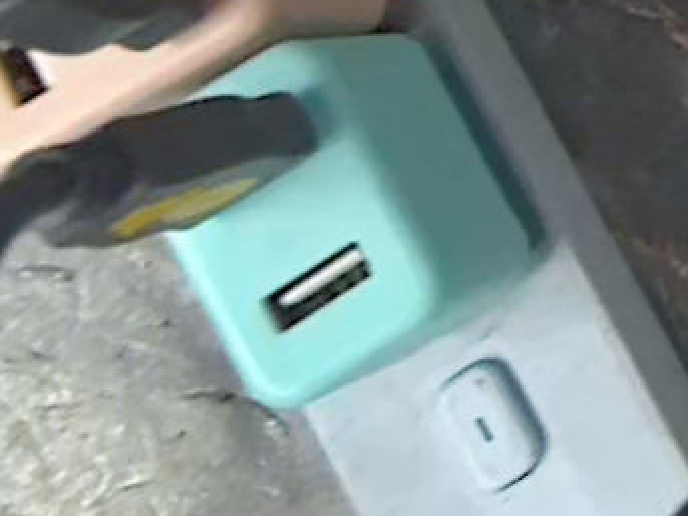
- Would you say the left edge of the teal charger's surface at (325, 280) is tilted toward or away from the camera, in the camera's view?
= away from the camera
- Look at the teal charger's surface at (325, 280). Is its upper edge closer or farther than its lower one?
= closer
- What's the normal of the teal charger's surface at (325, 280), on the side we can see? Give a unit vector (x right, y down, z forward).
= (-0.31, 0.21, -0.93)
